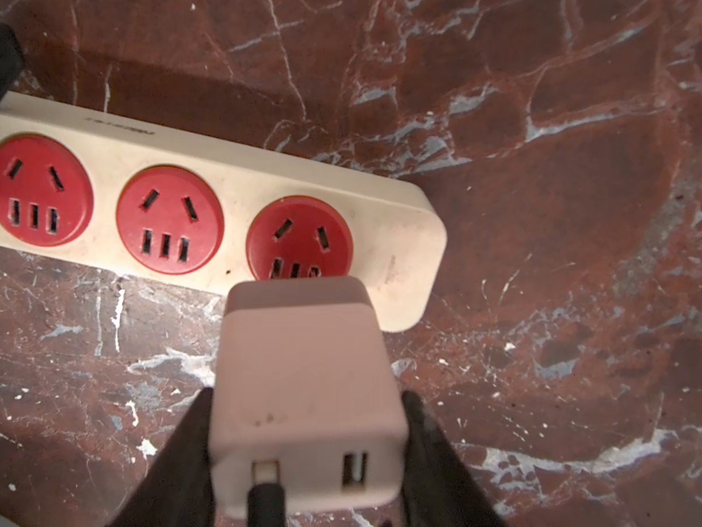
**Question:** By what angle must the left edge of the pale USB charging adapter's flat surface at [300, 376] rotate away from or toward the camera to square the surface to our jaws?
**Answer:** turn it toward the camera by 1°

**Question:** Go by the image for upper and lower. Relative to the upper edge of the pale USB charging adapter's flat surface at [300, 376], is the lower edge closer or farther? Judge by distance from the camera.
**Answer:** closer

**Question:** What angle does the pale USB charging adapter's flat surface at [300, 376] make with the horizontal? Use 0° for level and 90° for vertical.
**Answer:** 80°

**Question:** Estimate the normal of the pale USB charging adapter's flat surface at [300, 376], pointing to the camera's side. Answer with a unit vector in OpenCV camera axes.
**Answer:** x=0.05, y=-0.79, z=-0.61

